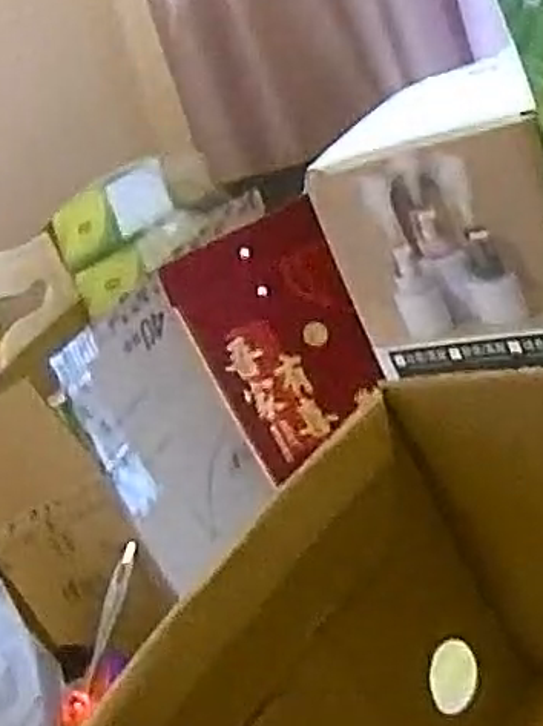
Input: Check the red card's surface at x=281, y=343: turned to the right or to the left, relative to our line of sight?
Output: left
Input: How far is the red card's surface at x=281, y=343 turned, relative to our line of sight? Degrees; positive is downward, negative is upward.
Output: 32
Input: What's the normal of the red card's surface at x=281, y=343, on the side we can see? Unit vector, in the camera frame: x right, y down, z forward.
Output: (-0.36, 0.50, -0.78)
